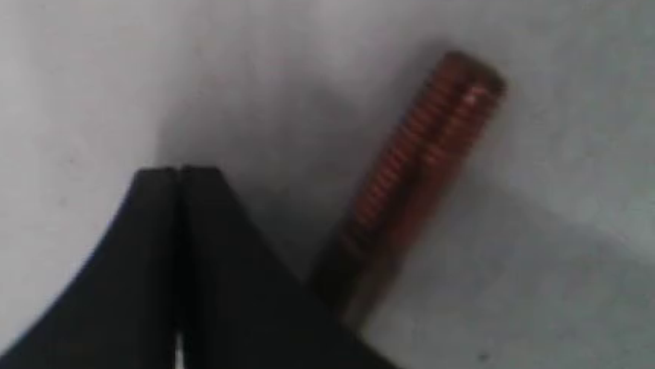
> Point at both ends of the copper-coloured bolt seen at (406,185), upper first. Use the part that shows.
(480,61) and (333,311)
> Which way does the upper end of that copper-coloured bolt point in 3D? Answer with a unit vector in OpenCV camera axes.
x=0.46, y=-0.80, z=-0.39
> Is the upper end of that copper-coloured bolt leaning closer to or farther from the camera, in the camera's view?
closer
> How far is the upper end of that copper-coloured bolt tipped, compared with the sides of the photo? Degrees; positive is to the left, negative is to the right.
-30
